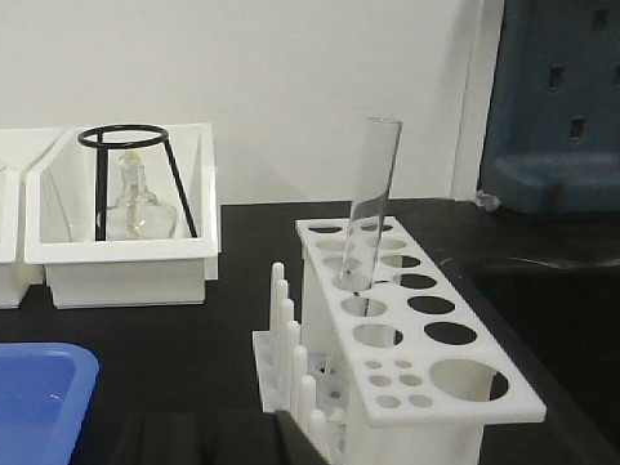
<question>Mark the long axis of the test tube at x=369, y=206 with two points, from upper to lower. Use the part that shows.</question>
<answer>x=387, y=119 and x=353, y=290</answer>
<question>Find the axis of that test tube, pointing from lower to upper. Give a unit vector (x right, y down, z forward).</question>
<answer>[0.14, -0.94, -0.32]</answer>
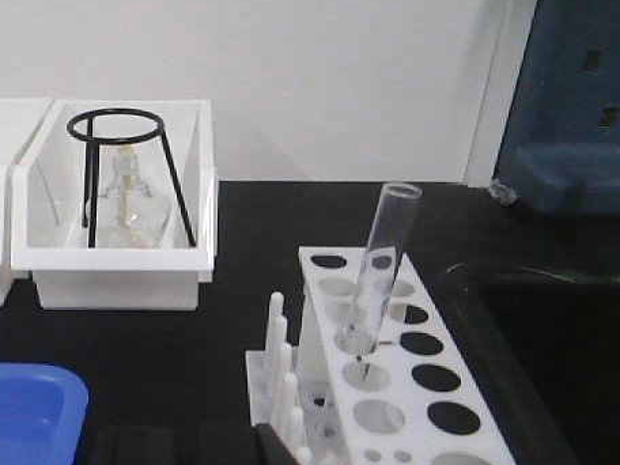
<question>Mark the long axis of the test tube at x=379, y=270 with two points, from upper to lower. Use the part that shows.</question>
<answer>x=404, y=183 and x=355, y=355</answer>
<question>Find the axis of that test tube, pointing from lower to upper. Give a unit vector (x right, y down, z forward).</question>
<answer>[0.16, -0.85, -0.50]</answer>
